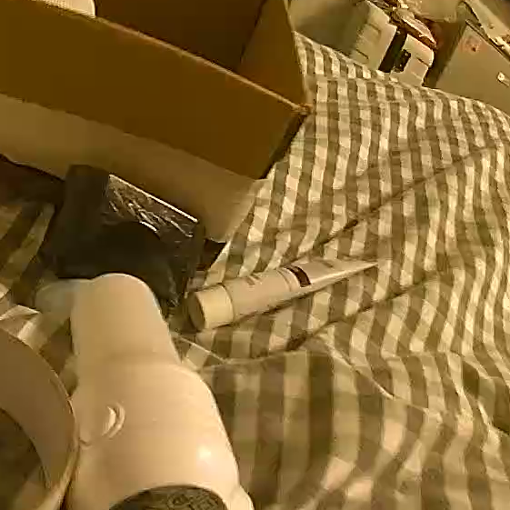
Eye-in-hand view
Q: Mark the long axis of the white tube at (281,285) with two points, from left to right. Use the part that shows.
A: (187,314) and (373,257)
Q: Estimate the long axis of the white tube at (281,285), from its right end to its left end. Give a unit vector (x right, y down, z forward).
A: (-0.83, 0.23, -0.50)
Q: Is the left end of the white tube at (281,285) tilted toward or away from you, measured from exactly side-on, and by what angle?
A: 33° toward.
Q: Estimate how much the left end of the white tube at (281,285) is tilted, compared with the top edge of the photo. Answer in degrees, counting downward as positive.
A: 17
